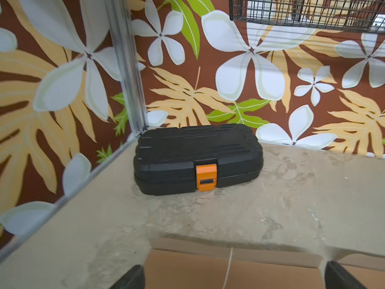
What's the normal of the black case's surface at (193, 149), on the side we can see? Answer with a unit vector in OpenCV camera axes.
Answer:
[-0.04, -0.83, -0.56]
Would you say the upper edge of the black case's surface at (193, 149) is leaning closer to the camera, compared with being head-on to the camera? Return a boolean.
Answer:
false
